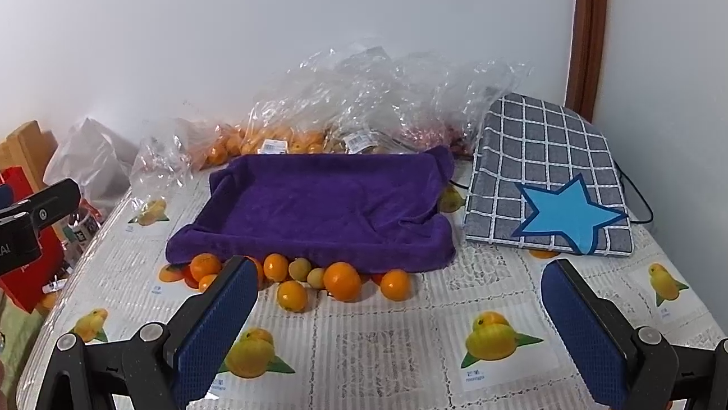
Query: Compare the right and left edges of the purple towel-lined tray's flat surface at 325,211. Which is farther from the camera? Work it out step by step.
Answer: Normal (right, down, forward): (-0.10, -0.78, -0.62)
Result: The left edge
